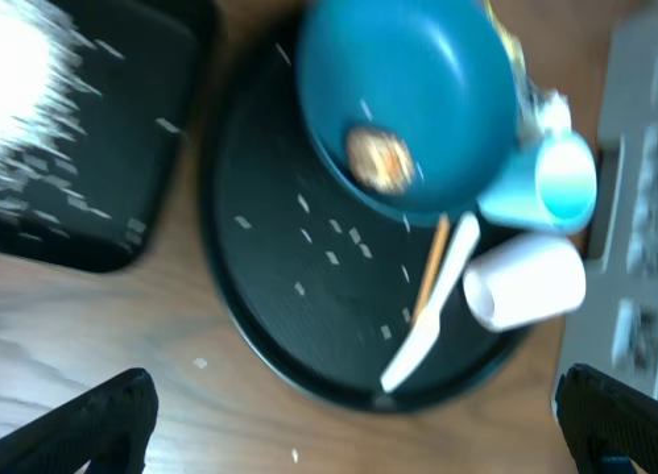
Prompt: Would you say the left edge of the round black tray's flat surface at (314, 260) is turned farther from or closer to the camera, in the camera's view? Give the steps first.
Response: Normal (right, down, forward): x=0.39, y=0.00, z=-0.92
Result: closer

